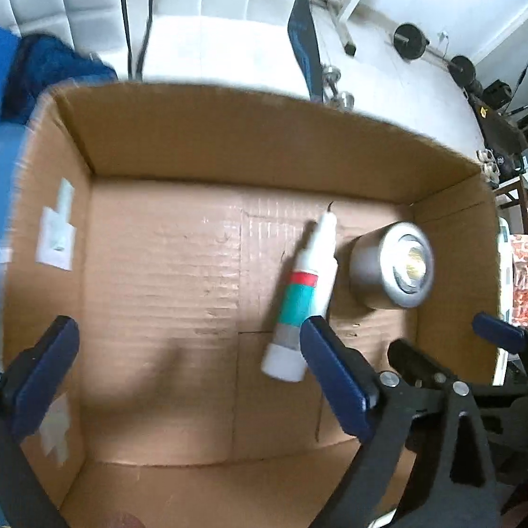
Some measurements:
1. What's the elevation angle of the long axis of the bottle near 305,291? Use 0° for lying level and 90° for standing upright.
1°
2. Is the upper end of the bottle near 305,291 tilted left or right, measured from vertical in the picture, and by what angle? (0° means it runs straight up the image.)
20° right
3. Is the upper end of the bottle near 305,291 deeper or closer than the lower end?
deeper
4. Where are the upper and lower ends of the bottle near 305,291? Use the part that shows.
333,204 and 269,376
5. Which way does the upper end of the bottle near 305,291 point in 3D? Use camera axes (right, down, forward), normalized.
[0.37, -0.90, 0.24]
